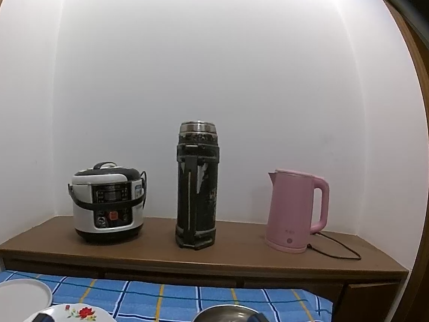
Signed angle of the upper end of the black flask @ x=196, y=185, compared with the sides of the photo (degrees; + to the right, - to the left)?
2
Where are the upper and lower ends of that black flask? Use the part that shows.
x=197, y=121 and x=193, y=249
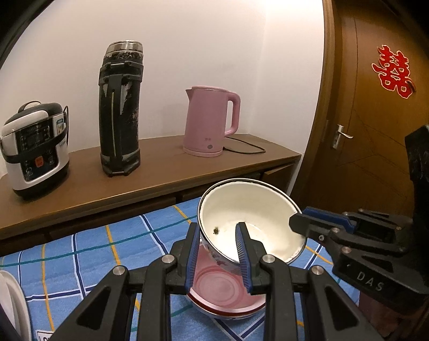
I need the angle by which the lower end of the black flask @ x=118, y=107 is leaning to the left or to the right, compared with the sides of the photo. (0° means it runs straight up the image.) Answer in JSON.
{"direction": "left", "degrees": 2}
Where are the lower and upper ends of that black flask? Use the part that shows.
x=121, y=176 and x=126, y=40
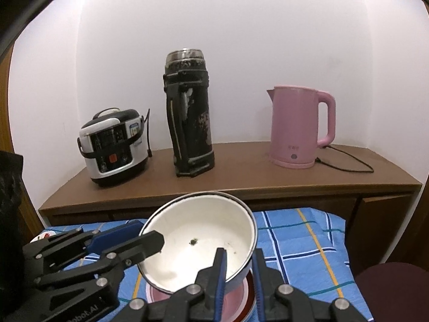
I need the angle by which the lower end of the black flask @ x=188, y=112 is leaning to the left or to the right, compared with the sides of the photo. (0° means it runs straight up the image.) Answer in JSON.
{"direction": "right", "degrees": 5}
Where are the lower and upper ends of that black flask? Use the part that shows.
x=196, y=176 and x=185, y=48
